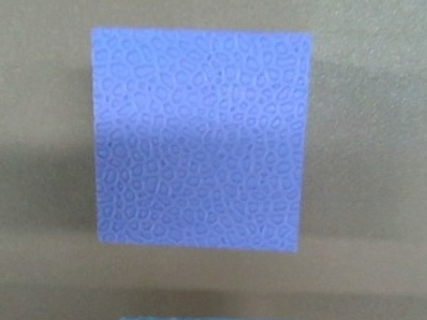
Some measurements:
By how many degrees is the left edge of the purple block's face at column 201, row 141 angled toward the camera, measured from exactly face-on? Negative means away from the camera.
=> -8
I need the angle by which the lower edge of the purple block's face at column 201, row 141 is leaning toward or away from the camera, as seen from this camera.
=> Away from the camera by 1 degree.
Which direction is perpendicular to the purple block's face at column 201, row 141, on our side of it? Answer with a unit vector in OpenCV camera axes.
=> (-0.11, 0.05, -0.99)
